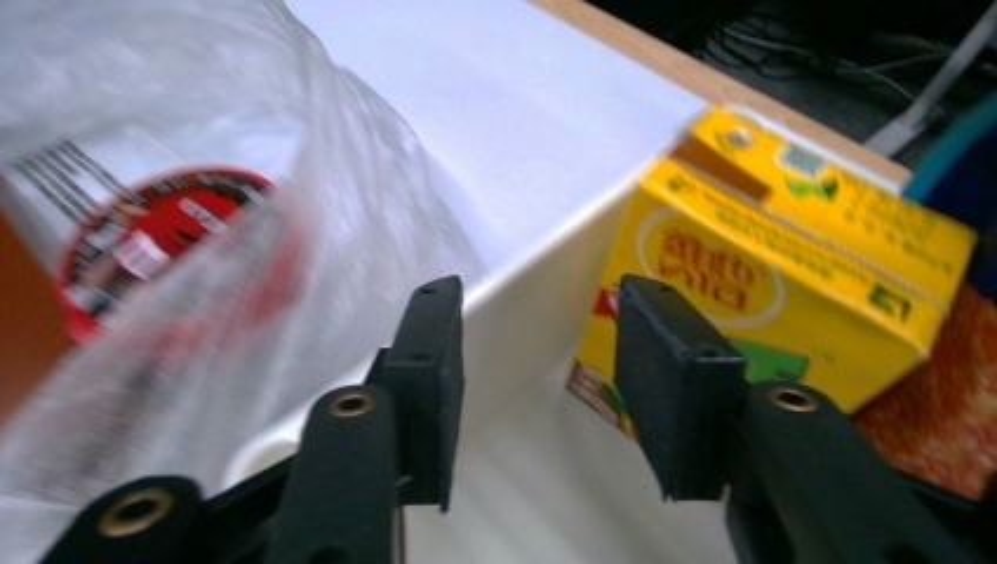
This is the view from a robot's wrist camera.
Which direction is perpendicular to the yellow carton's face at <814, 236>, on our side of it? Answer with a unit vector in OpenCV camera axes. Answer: x=-0.02, y=-0.55, z=-0.83
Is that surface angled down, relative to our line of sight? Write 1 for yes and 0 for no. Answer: 0
